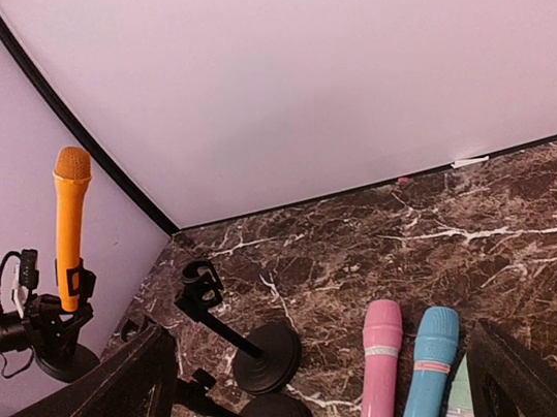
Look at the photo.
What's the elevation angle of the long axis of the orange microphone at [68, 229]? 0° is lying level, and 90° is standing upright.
36°

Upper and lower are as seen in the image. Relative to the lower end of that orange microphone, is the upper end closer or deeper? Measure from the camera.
Closer

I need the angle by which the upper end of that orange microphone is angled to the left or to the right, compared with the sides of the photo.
Right by 2°

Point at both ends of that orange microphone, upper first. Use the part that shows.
[76, 147] and [69, 312]

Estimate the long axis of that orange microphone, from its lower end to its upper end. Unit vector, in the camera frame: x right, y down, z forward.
(0.29, -0.89, -0.35)

